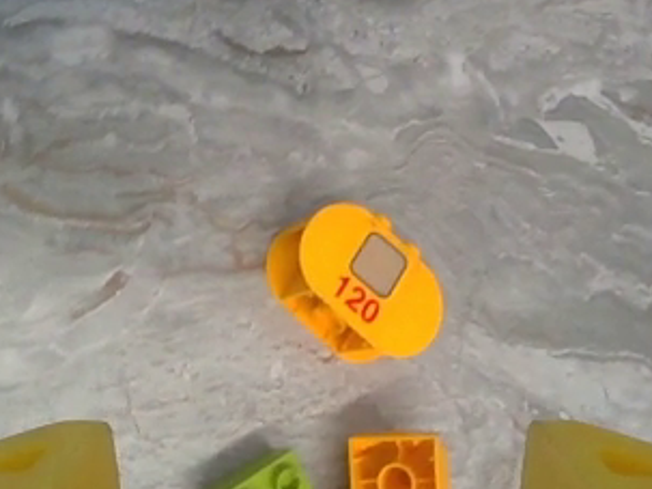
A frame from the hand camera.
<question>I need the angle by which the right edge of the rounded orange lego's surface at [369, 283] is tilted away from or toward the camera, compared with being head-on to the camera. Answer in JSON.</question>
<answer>{"direction": "away", "degrees": 29}</answer>
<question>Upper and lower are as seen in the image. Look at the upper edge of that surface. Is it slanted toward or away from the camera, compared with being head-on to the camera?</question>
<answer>Away.</answer>
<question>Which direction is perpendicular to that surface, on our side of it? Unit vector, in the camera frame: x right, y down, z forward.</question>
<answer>[0.44, -0.17, -0.88]</answer>
